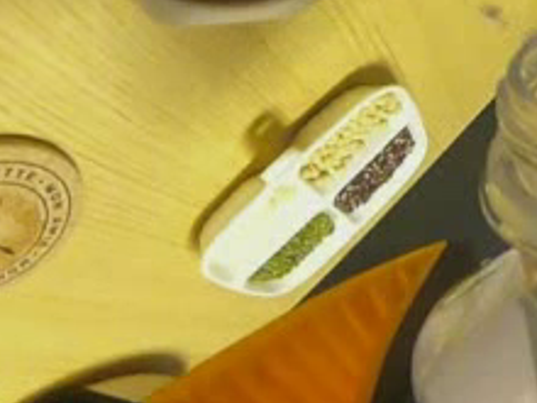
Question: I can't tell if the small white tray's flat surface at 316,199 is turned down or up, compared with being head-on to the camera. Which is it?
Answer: Down.

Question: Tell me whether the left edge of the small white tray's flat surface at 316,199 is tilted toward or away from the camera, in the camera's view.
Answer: Toward.

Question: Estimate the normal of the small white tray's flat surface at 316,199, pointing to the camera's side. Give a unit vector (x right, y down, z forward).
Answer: x=0.65, y=0.58, z=-0.49

